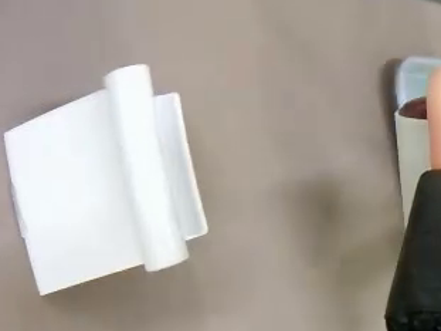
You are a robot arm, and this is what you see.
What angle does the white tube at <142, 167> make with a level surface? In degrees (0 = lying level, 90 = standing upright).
0 degrees

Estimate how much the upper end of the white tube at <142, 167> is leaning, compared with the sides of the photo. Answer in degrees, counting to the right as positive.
-12

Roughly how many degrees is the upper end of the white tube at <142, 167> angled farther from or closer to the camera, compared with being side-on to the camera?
Farther from the camera by 5 degrees

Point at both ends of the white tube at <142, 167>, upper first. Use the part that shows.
<125, 67> and <167, 266>

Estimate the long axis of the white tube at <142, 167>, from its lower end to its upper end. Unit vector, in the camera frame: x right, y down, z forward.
(-0.23, -0.97, 0.05)

